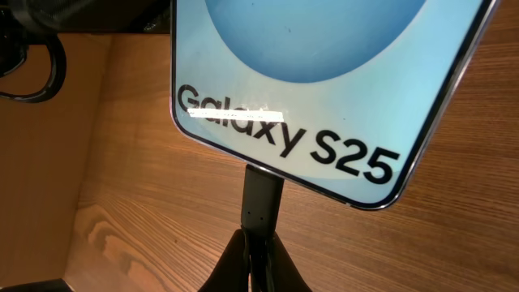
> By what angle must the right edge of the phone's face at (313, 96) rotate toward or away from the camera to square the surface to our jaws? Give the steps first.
Normal (right, down, forward): [-0.43, 0.24, -0.87]
Line between the fingertips: [1.00, 0.01, 0.00]
Result: Turn it 26° away from the camera
